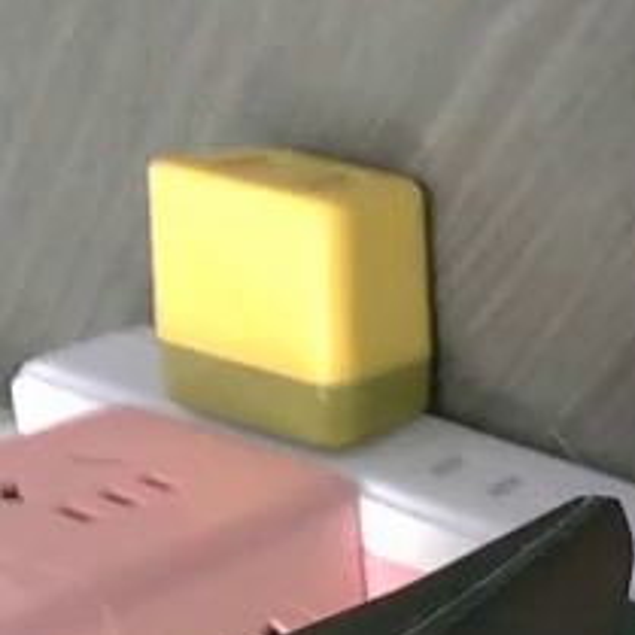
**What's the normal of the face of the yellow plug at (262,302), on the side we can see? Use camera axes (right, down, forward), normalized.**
x=-0.70, y=0.18, z=-0.69

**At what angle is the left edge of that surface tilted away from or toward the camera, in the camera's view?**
away from the camera by 47 degrees

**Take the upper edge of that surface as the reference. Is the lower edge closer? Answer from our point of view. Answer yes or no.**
no

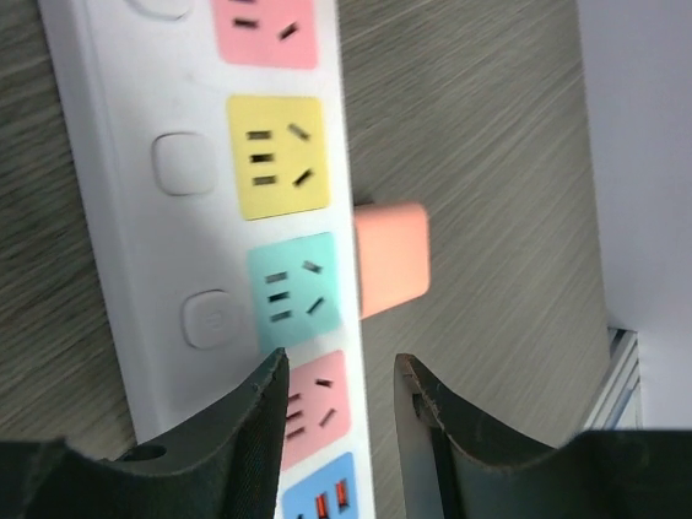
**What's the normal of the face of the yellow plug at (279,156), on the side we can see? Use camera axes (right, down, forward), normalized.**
x=0.69, y=0.09, z=-0.72

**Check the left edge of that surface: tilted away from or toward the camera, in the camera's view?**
toward the camera

